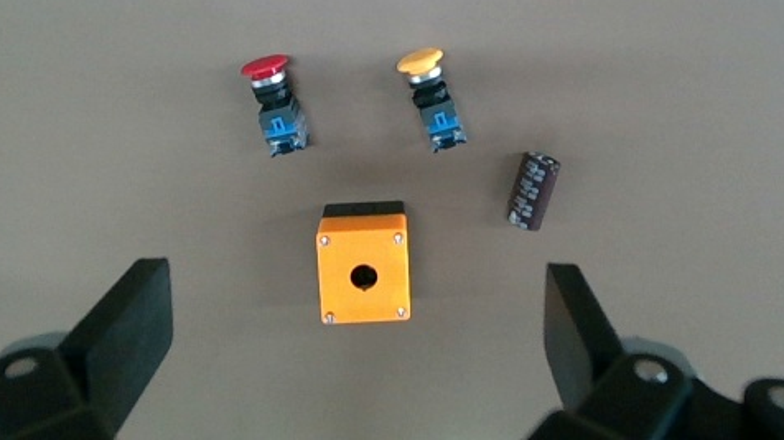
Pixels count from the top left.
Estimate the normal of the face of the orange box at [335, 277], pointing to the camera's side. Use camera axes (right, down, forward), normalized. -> (0.01, 0.39, -0.92)
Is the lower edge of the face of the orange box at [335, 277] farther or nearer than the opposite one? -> Farther.
